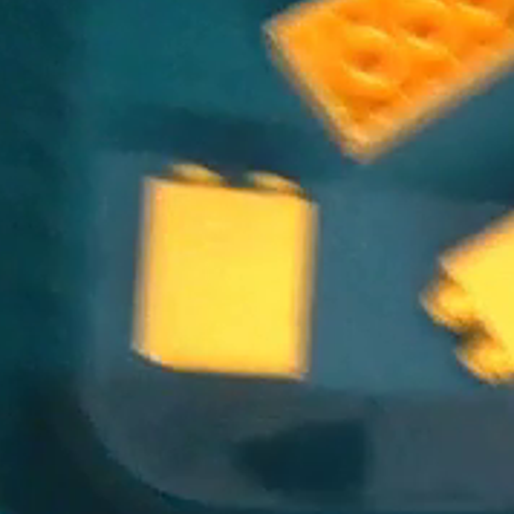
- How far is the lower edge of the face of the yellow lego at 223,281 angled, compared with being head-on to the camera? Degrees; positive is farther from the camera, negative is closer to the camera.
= -8
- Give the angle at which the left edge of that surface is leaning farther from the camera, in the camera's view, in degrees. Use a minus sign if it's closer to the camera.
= 4
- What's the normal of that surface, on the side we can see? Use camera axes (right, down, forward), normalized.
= (-0.04, -0.15, -0.99)
